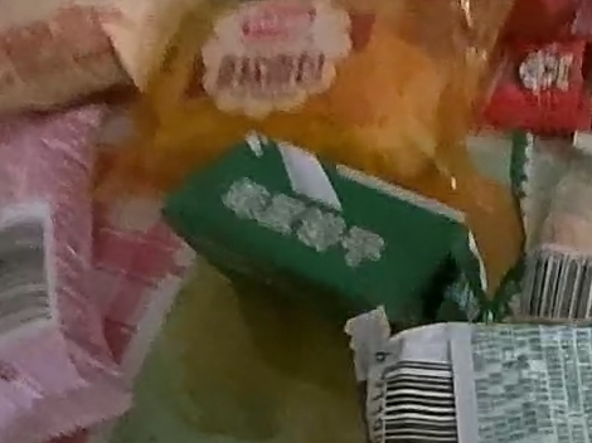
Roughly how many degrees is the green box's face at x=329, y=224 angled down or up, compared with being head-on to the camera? up by 26°
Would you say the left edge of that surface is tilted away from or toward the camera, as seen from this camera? away
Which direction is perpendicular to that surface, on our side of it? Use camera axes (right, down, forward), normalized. x=-0.40, y=-0.41, z=-0.82
